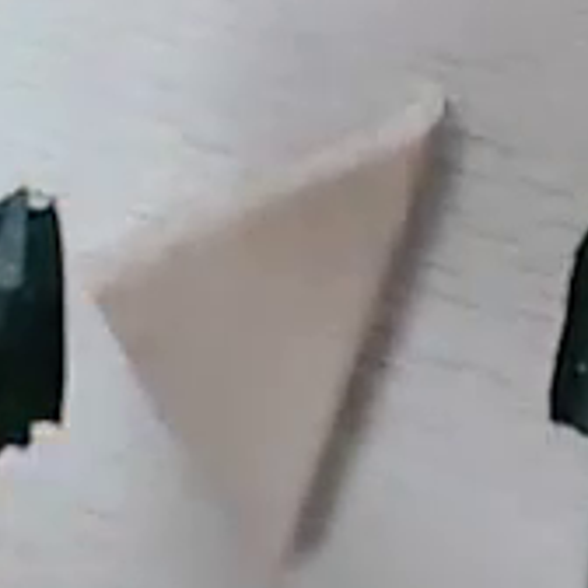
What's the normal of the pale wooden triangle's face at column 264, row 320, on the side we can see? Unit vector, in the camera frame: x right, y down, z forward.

(-0.12, 0.33, -0.94)

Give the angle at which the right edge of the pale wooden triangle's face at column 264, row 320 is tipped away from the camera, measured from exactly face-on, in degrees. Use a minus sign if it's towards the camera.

-8

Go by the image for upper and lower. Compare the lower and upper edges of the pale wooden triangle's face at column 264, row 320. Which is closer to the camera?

Upper

